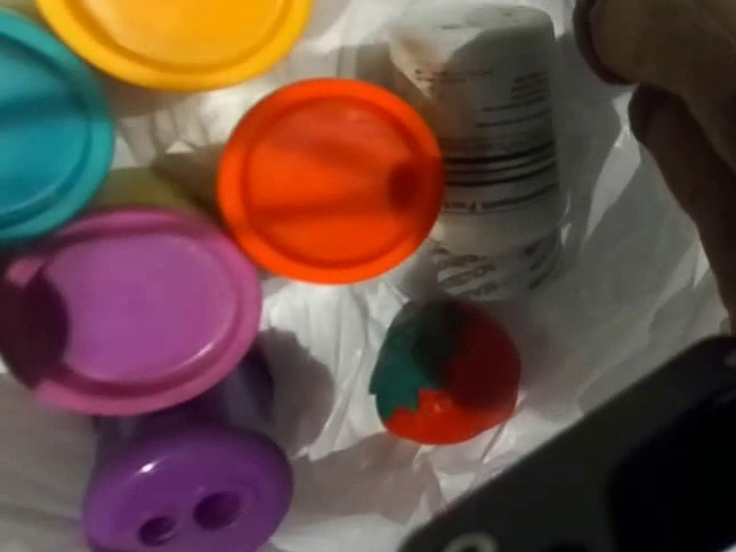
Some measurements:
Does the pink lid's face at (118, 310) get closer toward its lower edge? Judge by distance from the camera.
no

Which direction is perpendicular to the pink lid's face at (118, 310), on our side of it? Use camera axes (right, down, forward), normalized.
x=0.20, y=0.35, z=-0.91

